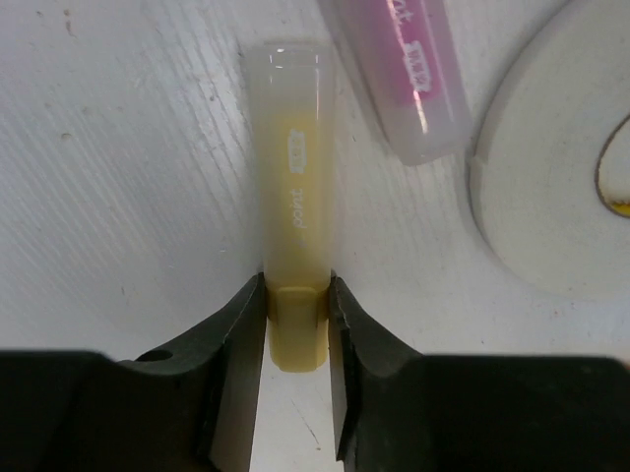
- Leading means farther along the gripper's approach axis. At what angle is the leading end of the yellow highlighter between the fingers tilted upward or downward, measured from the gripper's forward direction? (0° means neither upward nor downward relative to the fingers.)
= upward by 64 deg
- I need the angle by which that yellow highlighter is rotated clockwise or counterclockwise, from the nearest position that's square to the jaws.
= counterclockwise by 1 deg
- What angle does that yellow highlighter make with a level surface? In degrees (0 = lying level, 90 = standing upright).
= 6 deg
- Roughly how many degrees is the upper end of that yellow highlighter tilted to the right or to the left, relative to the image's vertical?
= to the left by 2 deg
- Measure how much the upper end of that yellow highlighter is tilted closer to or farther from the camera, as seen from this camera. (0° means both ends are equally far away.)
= closer to the camera by 24 deg
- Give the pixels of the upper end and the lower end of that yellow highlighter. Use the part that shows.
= column 291, row 44 and column 301, row 371
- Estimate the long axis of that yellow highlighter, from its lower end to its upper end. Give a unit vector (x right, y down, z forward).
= x=-0.01, y=-0.92, z=-0.40
